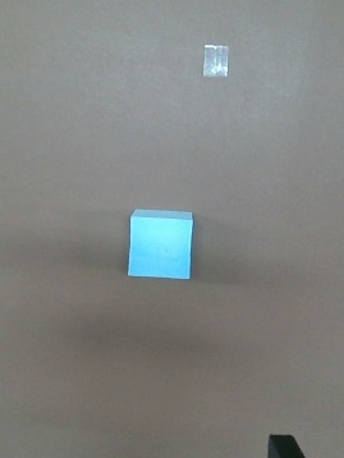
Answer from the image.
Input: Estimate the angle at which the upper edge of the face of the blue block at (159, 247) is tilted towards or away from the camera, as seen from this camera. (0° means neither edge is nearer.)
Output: 9 degrees towards
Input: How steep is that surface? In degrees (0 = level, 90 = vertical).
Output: 3 degrees
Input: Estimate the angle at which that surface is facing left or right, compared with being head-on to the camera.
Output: 2 degrees left
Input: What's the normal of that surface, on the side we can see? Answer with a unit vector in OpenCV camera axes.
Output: (-0.02, 0.11, -0.99)
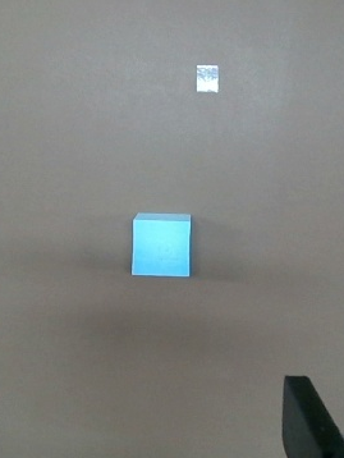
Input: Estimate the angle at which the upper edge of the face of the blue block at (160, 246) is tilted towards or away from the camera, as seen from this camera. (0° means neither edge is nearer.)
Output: 7 degrees towards
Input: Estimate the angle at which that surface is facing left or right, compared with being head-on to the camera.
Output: 4 degrees left
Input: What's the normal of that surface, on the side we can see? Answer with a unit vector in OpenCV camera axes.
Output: (-0.05, 0.09, -0.99)
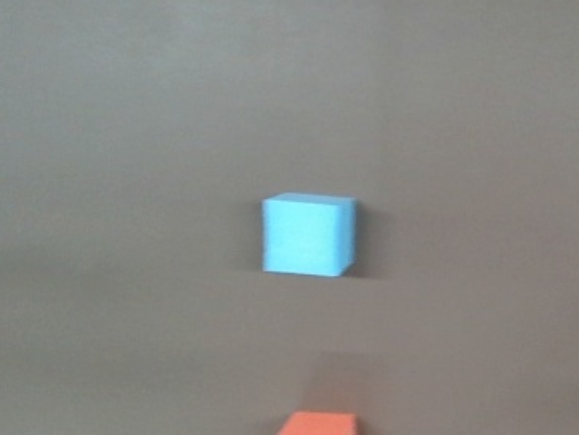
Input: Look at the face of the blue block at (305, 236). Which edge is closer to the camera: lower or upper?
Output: upper
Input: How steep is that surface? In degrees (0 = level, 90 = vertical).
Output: 1 degree
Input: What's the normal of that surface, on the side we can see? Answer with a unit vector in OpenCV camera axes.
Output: (-0.26, 0.13, -0.96)
